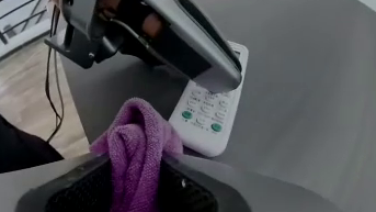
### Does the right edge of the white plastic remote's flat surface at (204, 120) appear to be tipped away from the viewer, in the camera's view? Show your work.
Normal (right, down, forward): (0.11, -0.46, -0.88)
Result: yes

